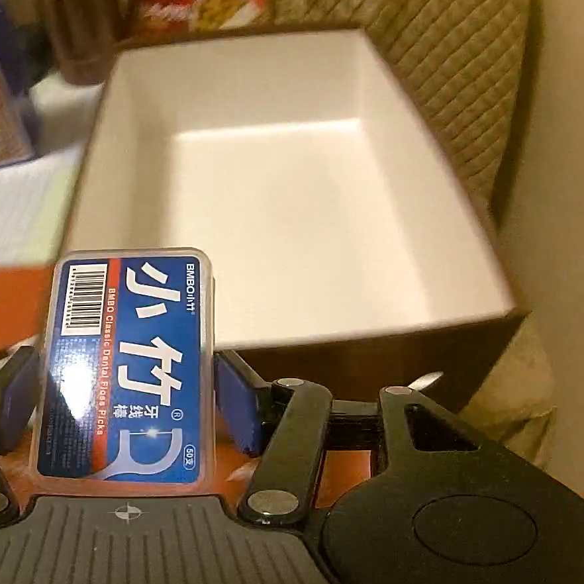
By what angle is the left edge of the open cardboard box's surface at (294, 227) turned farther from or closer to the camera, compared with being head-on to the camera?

2 degrees closer

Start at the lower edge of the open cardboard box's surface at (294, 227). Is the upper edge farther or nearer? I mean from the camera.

farther

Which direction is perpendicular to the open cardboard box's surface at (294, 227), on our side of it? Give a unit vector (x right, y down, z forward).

[0.04, -0.60, -0.80]

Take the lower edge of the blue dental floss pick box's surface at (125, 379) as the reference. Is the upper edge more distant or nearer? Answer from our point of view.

more distant

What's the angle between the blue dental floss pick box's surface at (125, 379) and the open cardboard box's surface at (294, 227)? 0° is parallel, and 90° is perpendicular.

11 degrees

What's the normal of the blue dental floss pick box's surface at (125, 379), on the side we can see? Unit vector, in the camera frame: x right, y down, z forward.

[0.20, -0.51, -0.84]

